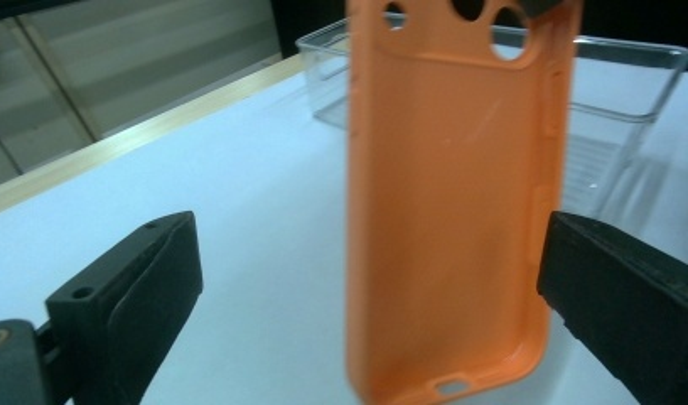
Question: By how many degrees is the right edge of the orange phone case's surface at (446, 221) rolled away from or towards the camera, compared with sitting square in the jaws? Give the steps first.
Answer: Normal (right, down, forward): [0.31, 0.12, -0.94]
Line between the fingertips: [1.00, 0.00, 0.04]
Result: 16 degrees away from the camera

